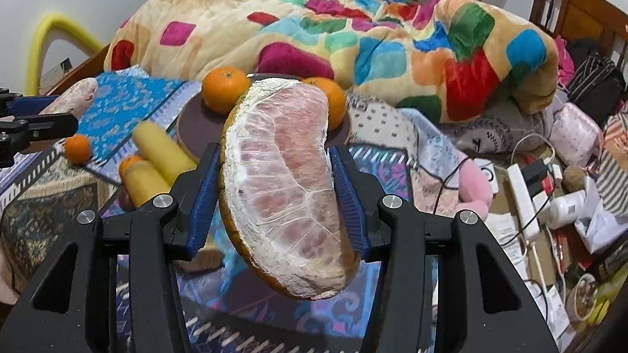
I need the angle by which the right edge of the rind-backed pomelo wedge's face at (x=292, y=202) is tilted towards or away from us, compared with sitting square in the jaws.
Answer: away from us by 10 degrees
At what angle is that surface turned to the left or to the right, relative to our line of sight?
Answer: to the right by 15 degrees
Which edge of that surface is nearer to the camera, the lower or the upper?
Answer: the lower edge
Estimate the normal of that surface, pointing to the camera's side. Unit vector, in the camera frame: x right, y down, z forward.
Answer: x=0.30, y=-0.42, z=-0.86
